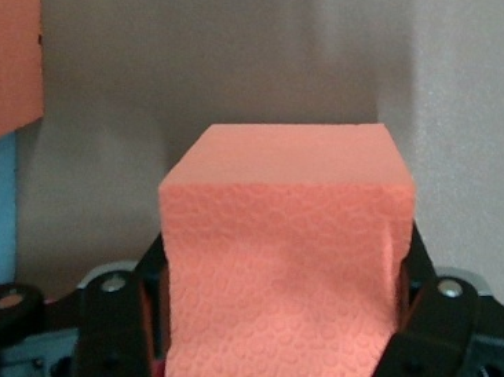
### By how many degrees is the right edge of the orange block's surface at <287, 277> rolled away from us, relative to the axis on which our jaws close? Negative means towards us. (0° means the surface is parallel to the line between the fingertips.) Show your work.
Normal (right, down, forward): (-0.10, 0.35, -0.93)
Line between the fingertips: (0.99, 0.00, -0.14)
Result: 2

